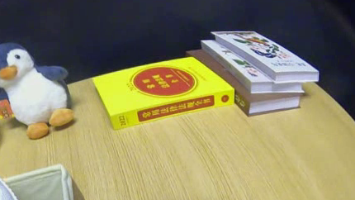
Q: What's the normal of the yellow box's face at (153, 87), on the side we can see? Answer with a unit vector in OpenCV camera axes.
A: x=-0.05, y=-0.82, z=-0.57
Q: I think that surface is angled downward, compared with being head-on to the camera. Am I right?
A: nope
